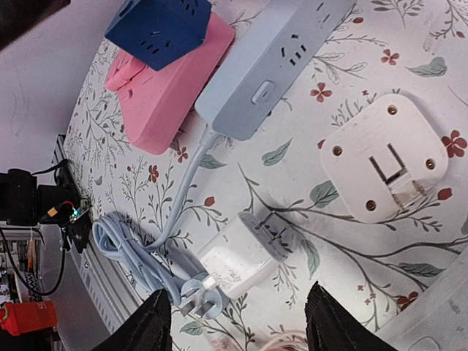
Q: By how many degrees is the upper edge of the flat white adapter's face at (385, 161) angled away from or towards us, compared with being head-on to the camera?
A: 8° away from us
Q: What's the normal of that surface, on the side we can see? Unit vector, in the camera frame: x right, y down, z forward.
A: x=-0.57, y=-0.09, z=-0.81
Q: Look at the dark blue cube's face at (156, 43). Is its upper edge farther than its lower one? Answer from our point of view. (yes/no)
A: no
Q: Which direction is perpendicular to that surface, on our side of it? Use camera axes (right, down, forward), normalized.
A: x=-0.02, y=0.92, z=-0.39
